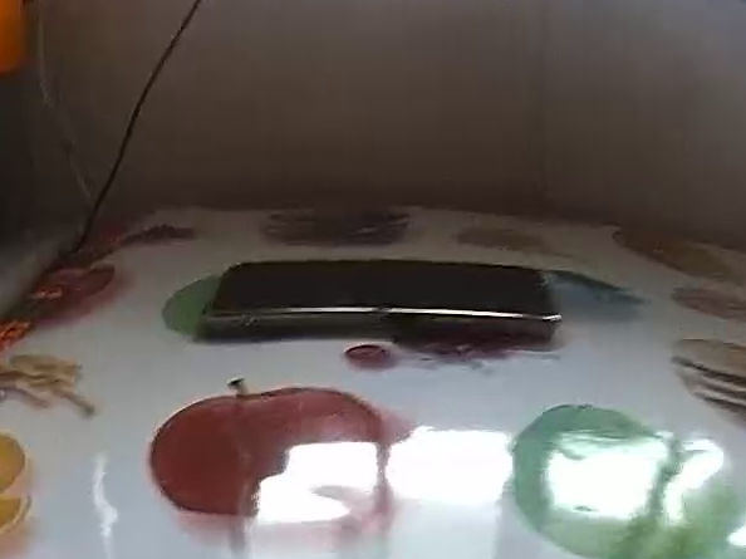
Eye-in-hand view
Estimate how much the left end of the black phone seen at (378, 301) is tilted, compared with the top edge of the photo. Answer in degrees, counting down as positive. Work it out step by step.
Ends: left (195, 302); right (560, 316)
Result: -2
